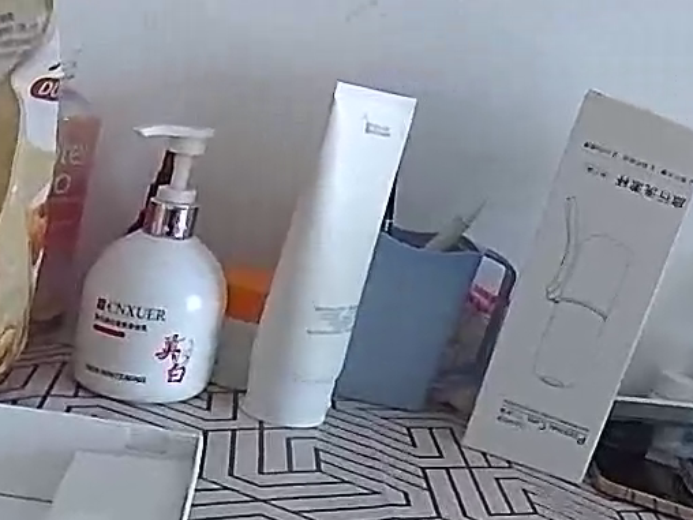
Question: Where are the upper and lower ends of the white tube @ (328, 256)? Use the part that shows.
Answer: (387, 92) and (274, 425)

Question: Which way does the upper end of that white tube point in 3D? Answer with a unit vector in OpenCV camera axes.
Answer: x=0.30, y=-0.95, z=-0.10

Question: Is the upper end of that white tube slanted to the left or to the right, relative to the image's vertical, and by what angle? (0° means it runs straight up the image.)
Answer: 19° right.

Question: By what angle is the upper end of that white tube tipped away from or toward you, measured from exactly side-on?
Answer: 6° toward.

